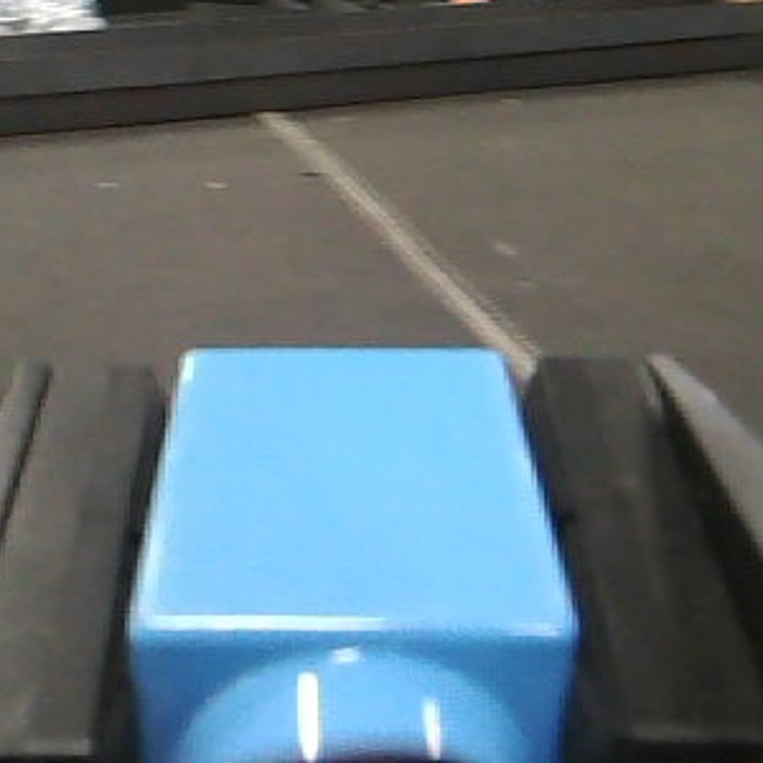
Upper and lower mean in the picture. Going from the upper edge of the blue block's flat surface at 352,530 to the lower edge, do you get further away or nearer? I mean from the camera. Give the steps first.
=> Normal (right, down, forward): [0.05, -0.84, -0.55]
Result: Nearer.
